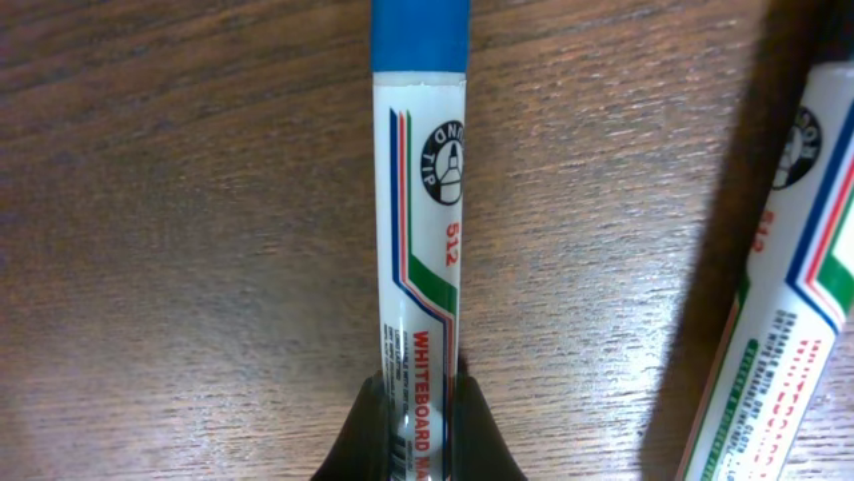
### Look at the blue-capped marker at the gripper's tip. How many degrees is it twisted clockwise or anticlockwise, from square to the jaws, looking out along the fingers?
0°

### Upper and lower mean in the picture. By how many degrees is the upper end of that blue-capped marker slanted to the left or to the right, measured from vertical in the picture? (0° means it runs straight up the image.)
0°

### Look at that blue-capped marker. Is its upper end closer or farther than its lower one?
closer

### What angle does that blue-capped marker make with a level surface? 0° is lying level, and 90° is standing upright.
2°

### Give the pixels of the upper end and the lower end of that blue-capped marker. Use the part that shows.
(418, 0) and (420, 480)

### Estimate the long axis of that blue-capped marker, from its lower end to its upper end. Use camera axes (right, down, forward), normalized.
[0.00, -0.96, -0.29]

